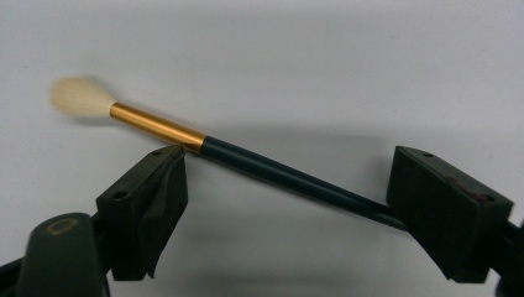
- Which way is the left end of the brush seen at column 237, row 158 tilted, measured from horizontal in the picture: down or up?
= up
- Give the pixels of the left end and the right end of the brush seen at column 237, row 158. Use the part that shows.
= column 52, row 85 and column 406, row 224
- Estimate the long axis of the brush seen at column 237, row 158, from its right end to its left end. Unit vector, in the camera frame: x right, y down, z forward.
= (-0.93, -0.36, 0.03)
